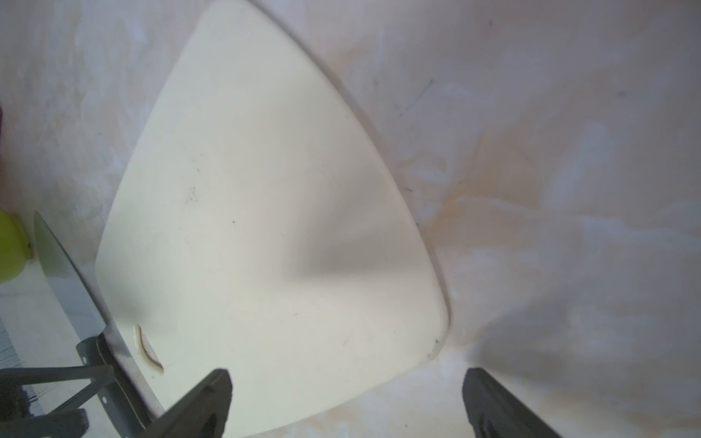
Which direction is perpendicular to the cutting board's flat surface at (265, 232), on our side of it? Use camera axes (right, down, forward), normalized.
[-0.40, 0.22, -0.89]

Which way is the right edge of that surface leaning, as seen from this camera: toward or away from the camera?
toward

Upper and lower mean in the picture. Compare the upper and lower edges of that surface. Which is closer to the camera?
upper

